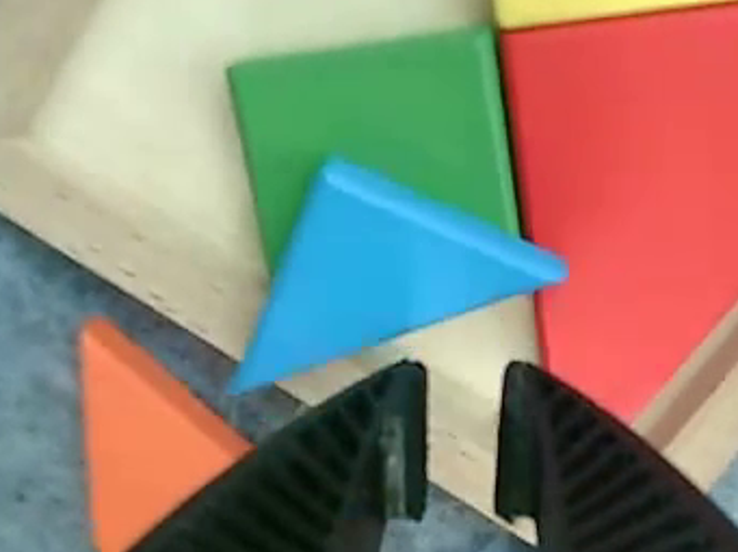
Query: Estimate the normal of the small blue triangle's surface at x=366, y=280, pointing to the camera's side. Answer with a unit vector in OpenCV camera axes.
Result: (-0.15, 0.43, -0.89)
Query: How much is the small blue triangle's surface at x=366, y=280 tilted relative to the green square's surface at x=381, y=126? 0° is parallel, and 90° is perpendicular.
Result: 6°
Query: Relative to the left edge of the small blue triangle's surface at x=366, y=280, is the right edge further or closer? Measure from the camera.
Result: closer
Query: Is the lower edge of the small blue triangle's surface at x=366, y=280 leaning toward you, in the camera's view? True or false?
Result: false
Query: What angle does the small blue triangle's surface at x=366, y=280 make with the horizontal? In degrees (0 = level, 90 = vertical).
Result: 7°
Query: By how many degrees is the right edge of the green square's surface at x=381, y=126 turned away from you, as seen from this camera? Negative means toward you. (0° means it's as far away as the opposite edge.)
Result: -6
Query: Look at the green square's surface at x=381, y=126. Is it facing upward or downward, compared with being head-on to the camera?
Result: downward
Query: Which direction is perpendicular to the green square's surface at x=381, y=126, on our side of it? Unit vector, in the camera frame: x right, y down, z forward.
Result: (-0.11, 0.34, -0.94)
